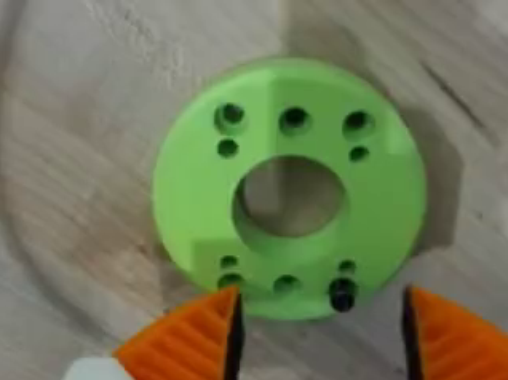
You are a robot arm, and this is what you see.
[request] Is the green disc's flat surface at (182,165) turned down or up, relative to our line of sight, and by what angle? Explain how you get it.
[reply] Normal (right, down, forward): x=-0.06, y=0.38, z=-0.92
Result: 20° down.
